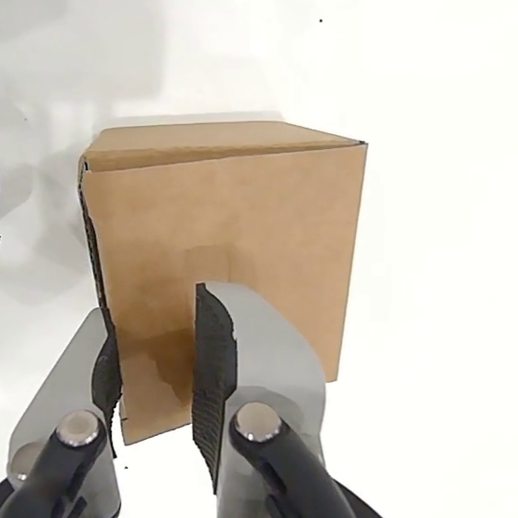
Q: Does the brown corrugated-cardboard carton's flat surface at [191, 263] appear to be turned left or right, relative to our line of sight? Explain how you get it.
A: Normal (right, down, forward): (0.37, 0.33, -0.87)
Result: Right
